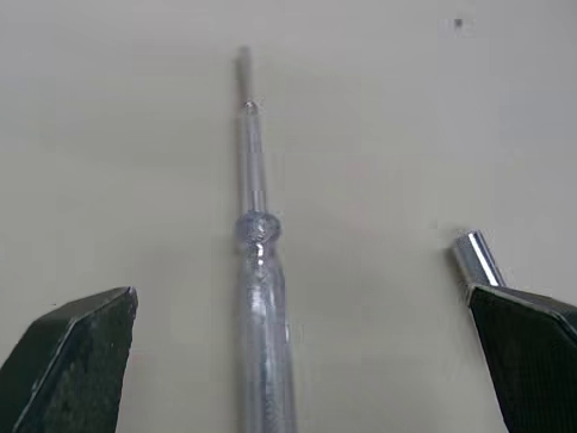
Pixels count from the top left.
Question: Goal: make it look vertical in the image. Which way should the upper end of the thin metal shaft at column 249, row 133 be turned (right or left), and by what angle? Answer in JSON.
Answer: {"turn": "right", "degrees": 4}

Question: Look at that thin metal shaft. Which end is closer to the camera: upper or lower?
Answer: Lower

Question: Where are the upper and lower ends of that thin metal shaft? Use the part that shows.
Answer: column 243, row 47 and column 255, row 211

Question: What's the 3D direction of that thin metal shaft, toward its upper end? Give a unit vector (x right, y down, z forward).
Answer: (-0.09, -0.88, 0.47)

